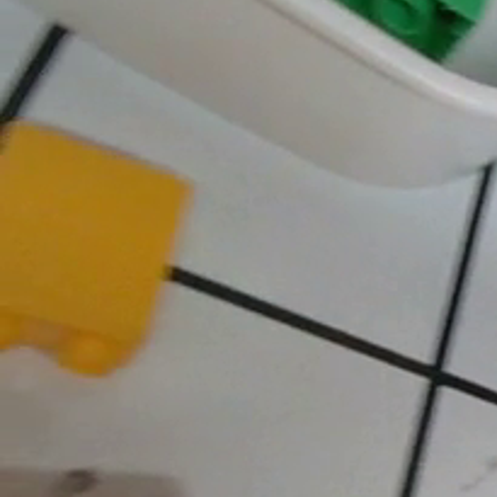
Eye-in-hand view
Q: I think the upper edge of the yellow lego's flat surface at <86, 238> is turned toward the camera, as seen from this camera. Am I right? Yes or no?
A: No
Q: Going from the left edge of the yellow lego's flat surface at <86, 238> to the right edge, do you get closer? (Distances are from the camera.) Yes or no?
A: No
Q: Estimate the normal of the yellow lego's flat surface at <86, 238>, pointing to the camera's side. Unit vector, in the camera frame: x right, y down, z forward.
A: [0.28, -0.42, -0.86]
